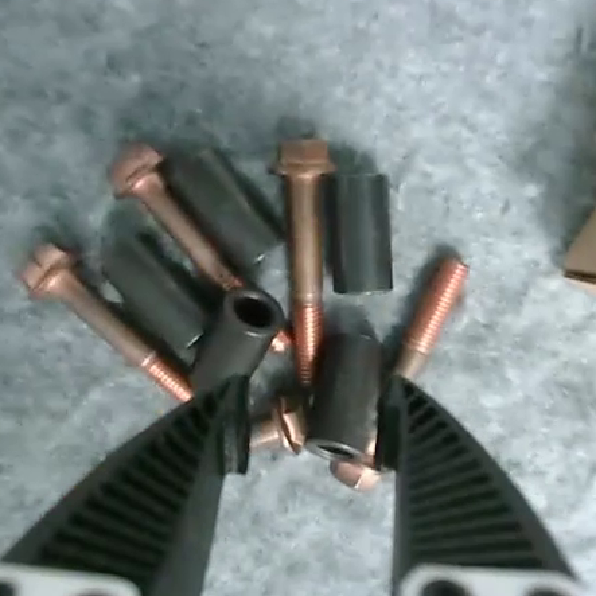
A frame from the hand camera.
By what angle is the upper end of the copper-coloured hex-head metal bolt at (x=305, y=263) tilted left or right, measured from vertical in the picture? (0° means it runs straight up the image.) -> Left by 1 degree
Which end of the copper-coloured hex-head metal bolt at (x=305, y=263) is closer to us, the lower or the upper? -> The upper end
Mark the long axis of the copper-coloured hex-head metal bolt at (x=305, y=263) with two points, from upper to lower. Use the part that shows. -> (x=303, y=140) and (x=308, y=384)
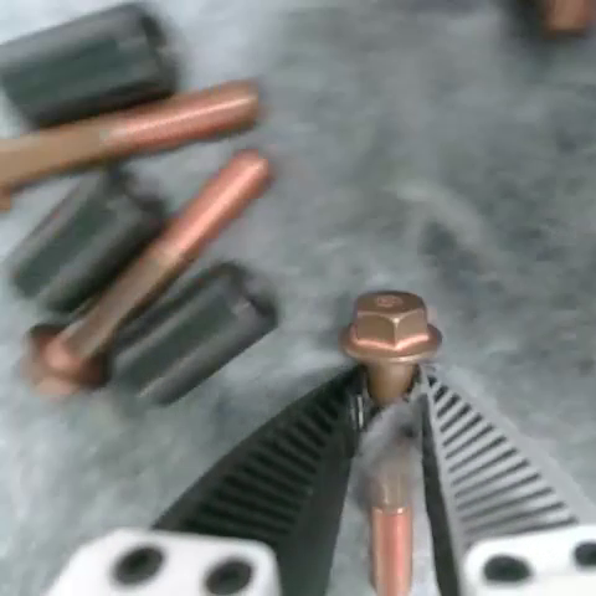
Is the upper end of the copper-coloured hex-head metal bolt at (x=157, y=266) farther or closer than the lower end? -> Closer
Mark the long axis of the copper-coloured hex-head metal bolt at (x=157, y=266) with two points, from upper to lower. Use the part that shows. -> (x=264, y=158) and (x=36, y=388)
